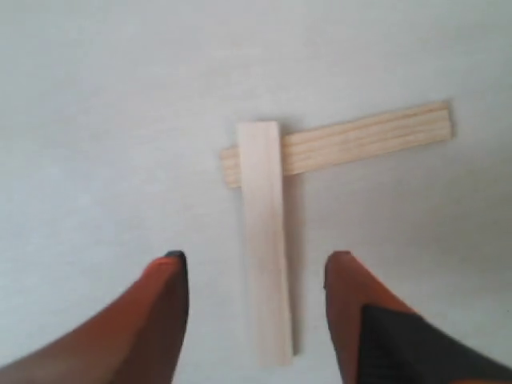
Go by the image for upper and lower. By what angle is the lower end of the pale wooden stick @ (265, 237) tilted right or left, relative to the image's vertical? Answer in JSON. {"direction": "right", "degrees": 4}
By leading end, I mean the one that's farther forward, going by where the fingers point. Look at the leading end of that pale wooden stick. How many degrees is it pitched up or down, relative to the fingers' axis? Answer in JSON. {"direction": "up", "degrees": 70}
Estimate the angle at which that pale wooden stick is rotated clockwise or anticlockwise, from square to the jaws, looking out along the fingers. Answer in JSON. {"direction": "anticlockwise", "degrees": 4}
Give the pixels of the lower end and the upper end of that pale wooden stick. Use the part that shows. (274, 365) and (257, 122)
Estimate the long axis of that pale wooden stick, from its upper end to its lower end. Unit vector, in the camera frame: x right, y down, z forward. x=0.07, y=1.00, z=0.05
